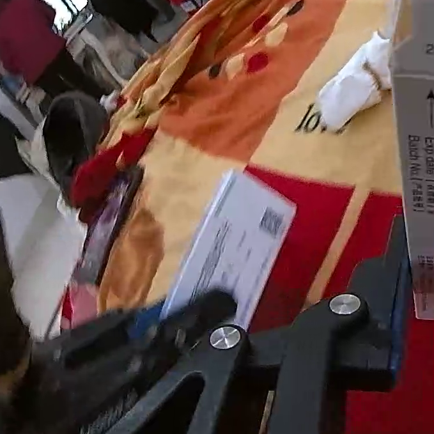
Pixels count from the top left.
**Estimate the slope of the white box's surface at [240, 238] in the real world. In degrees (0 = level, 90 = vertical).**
70°.

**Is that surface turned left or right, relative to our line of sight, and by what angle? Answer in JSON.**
{"direction": "right", "degrees": 18}

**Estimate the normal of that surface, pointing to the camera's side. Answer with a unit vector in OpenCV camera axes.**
(0.25, -0.03, -0.97)

